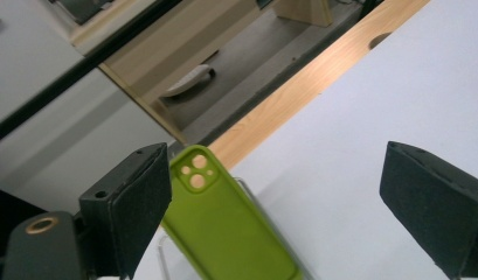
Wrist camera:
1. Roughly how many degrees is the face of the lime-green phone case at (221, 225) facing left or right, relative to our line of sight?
left by 8 degrees
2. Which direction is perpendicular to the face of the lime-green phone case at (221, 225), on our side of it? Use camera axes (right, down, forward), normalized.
x=-0.07, y=-0.08, z=-0.99
